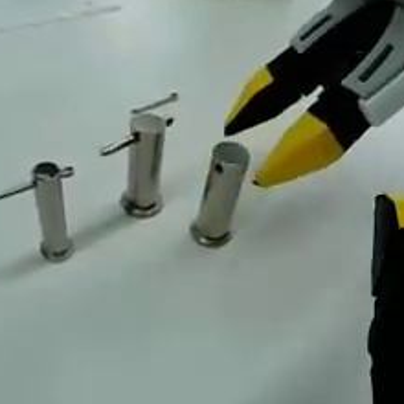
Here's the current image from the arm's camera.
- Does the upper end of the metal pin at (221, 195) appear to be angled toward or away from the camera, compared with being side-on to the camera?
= toward
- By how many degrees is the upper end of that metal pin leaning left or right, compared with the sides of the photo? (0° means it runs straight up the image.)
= 15 degrees right
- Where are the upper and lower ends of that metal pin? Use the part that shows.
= (234, 142) and (206, 247)
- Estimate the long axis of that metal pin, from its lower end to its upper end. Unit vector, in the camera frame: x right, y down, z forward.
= x=0.14, y=-0.69, z=-0.71
